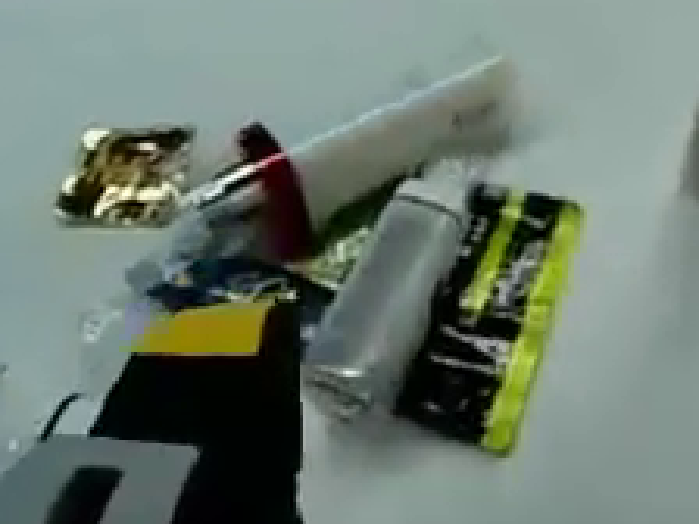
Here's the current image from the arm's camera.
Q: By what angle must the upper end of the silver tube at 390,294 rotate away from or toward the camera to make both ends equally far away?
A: turn it toward the camera by 32°
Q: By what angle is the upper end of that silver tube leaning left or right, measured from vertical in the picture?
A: right by 25°
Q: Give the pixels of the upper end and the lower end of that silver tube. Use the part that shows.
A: 449,172 and 334,416
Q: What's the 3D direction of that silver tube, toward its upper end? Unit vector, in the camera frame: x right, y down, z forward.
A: (0.42, -0.74, 0.53)
